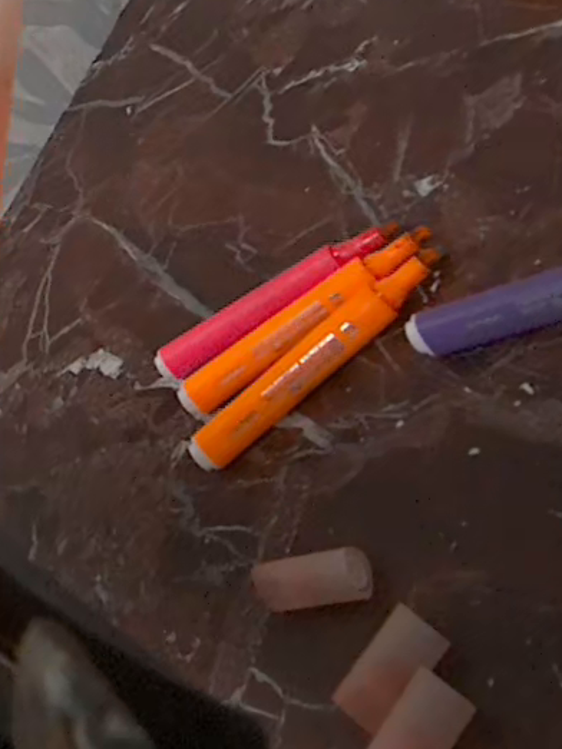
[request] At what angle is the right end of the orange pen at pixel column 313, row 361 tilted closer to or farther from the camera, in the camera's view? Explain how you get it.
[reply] Ends: right column 438, row 254; left column 197, row 461
Axis, left to right (right, down, forward): x=0.73, y=-0.66, z=-0.15
Result: Closer to the camera by 7°
